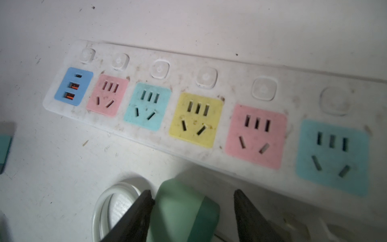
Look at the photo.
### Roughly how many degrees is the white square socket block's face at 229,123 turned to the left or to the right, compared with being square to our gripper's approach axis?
Left by 16°.

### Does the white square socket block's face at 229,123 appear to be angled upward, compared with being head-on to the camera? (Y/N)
Y

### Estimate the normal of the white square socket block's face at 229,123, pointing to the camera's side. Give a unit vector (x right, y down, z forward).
x=-0.19, y=-0.24, z=-0.95

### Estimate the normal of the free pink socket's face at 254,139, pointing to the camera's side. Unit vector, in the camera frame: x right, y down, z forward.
x=-0.19, y=-0.24, z=-0.95

